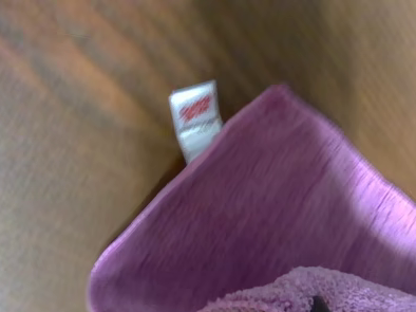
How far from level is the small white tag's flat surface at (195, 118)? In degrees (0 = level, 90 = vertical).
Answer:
1°.
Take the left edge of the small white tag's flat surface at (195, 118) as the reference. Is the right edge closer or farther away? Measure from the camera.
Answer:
Farther away.
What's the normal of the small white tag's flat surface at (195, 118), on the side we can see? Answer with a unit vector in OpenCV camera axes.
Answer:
(0.32, 0.10, -0.94)
